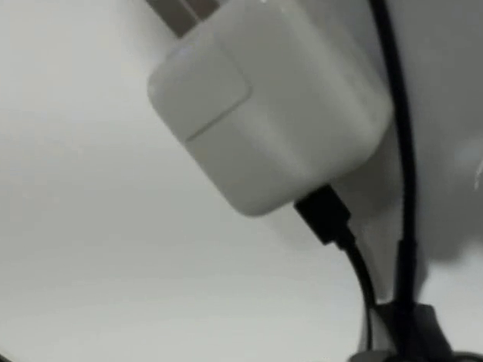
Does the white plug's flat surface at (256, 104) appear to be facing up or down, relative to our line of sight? Down
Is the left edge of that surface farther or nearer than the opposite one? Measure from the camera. Farther
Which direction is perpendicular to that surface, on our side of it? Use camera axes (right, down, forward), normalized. [-0.37, 0.43, -0.82]
